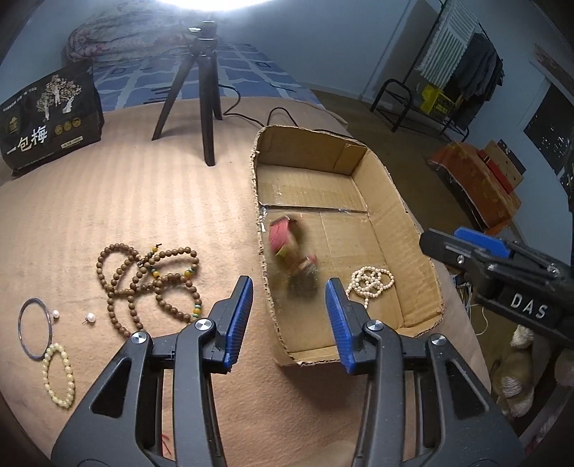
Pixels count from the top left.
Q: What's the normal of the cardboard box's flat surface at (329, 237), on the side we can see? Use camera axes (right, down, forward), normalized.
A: [0.27, -0.53, -0.80]
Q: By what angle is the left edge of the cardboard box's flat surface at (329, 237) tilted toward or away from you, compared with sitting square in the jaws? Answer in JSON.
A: {"direction": "toward", "degrees": 15}
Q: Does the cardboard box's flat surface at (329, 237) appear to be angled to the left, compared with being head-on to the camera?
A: nope
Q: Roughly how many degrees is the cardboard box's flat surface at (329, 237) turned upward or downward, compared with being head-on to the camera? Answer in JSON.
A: {"direction": "up", "degrees": 35}
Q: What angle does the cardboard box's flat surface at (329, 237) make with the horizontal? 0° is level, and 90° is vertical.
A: 1°
